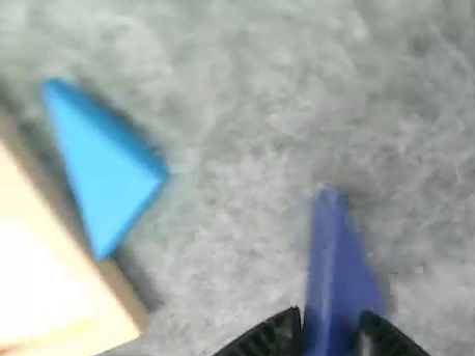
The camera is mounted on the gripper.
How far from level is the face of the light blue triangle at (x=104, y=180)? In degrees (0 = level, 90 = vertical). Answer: 1 degree.
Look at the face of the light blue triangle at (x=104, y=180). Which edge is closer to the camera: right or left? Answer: Right.
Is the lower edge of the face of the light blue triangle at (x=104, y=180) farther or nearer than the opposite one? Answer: Farther.
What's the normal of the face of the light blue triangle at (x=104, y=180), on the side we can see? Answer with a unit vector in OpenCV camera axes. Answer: [-0.23, 0.31, -0.92]
